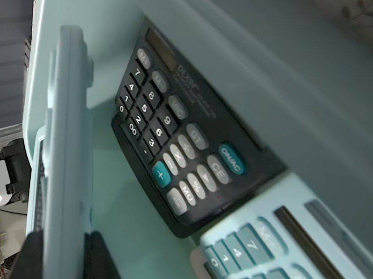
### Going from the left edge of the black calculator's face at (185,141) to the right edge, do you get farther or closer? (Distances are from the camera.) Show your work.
Normal (right, down, forward): [-0.74, 0.33, -0.58]
Result: Closer.

